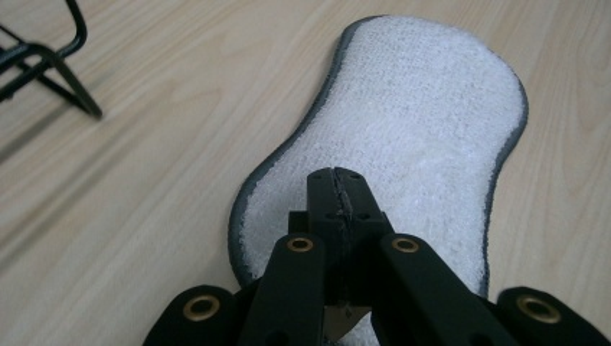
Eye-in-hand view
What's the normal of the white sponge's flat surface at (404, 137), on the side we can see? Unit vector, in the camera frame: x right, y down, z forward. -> (0.11, -0.37, -0.92)
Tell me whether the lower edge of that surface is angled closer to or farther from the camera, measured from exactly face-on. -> Closer.
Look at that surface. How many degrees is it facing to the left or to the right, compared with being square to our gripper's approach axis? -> Right by 8°.
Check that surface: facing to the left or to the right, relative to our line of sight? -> Right.
